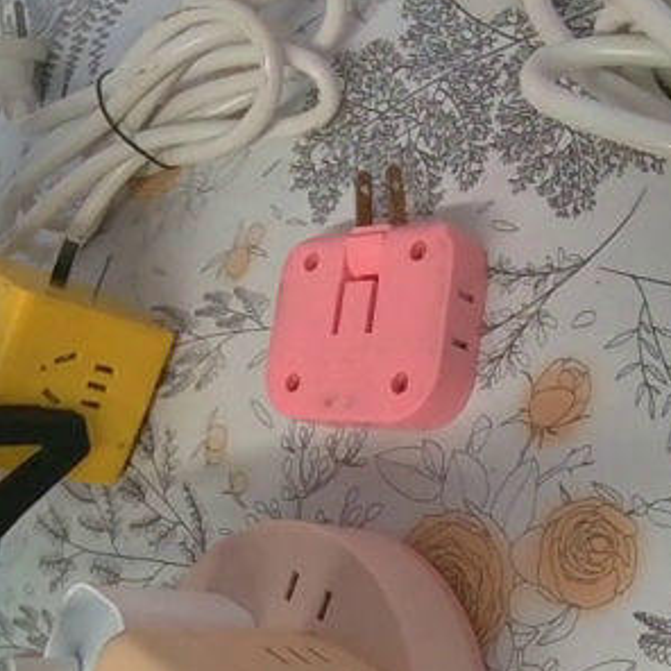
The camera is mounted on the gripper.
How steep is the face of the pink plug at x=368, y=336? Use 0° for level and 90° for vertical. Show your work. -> Normal (right, down, forward): x=-0.67, y=-0.25, z=-0.70
Up: x=-0.67, y=-0.25, z=-0.69
Result: 0°
